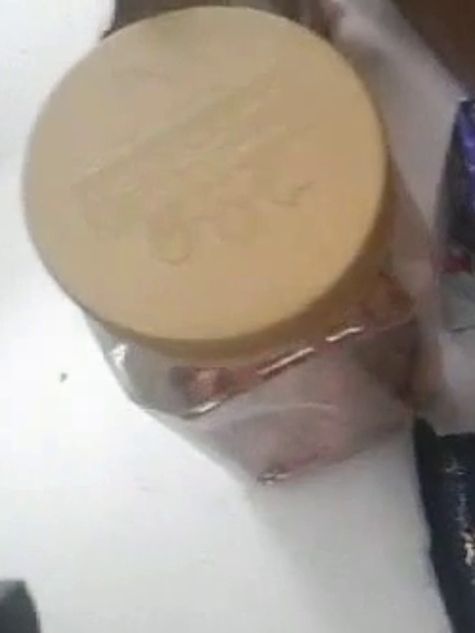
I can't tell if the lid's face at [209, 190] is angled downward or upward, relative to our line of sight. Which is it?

up

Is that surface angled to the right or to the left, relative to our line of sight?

left

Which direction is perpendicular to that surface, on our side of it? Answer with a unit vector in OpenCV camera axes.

[-0.20, -0.35, -0.92]

